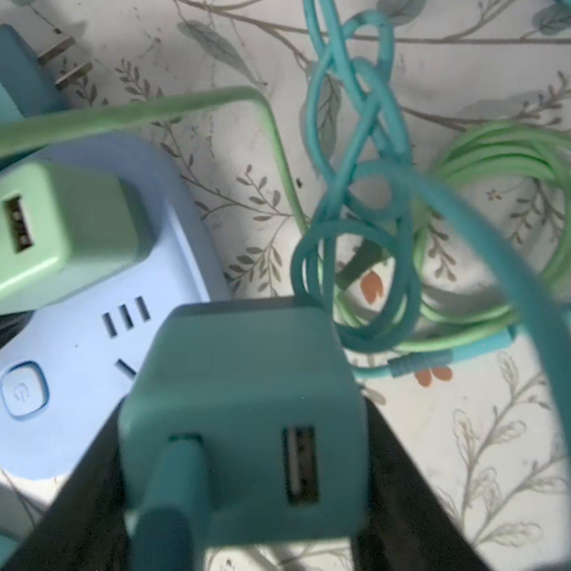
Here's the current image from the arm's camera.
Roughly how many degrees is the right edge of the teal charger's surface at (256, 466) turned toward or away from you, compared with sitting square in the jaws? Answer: 2° toward
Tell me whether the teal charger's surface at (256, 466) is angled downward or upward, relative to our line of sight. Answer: down
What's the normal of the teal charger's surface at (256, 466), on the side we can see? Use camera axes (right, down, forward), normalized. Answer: x=0.05, y=0.33, z=-0.94
